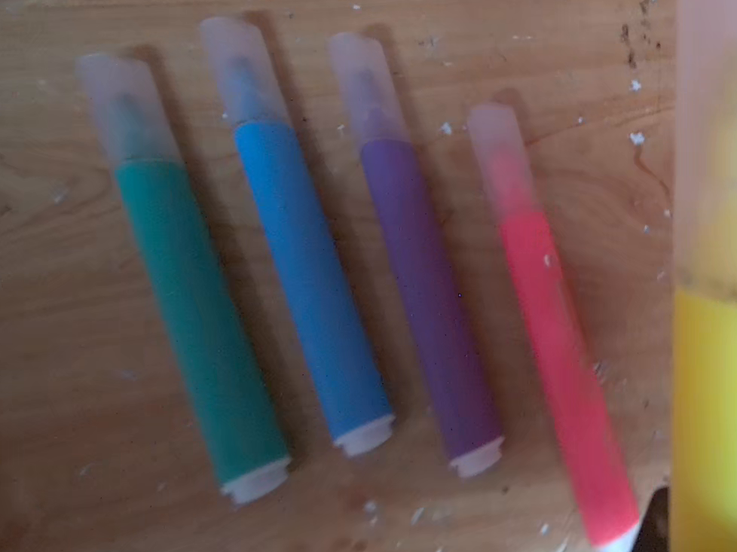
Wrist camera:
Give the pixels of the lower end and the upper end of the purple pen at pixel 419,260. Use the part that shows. 484,470 and 351,33
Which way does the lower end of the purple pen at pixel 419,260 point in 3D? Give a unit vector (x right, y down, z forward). x=0.26, y=0.93, z=-0.26
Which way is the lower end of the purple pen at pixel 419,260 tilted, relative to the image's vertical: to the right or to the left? right
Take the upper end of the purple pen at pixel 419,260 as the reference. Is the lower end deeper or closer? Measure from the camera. closer
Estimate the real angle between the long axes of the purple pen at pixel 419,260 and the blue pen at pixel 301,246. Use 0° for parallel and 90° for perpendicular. 3°
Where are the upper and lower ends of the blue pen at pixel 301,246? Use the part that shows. 224,17 and 370,449
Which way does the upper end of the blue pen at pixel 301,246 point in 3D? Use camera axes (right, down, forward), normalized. x=-0.30, y=-0.91, z=0.29
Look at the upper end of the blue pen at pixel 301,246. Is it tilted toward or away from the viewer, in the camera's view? away
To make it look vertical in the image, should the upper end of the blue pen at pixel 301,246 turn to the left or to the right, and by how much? turn it 19° right
